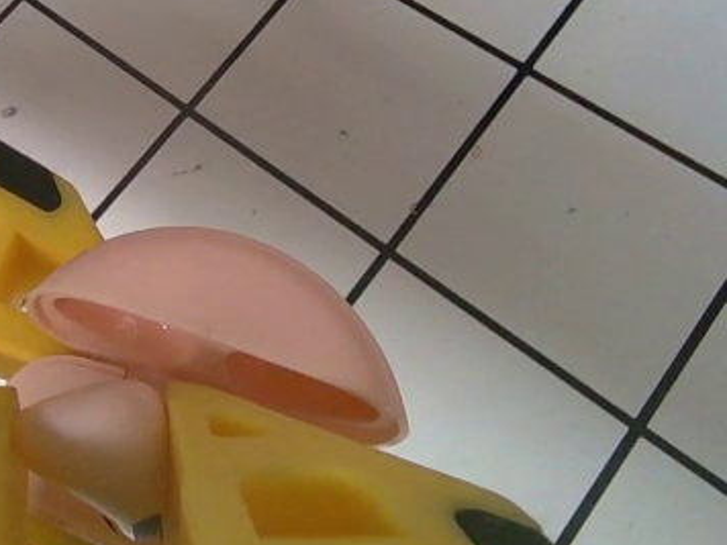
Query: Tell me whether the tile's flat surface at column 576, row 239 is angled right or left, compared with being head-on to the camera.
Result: right
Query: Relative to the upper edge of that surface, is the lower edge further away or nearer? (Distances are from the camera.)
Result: nearer
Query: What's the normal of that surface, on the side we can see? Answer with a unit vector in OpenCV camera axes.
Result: [0.16, -0.23, -0.96]
